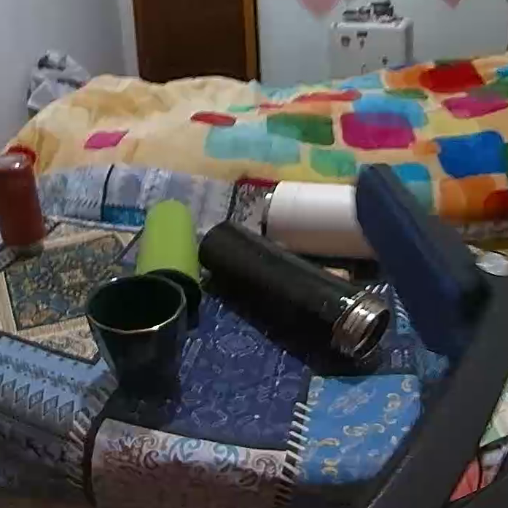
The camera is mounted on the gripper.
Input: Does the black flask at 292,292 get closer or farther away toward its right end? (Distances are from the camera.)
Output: closer
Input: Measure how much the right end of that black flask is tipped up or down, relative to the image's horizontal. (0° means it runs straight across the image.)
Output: 32 degrees down
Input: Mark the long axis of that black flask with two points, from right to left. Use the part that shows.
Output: 382,344 and 205,234
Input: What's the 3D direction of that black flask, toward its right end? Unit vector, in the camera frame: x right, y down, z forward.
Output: [0.64, 0.42, -0.64]
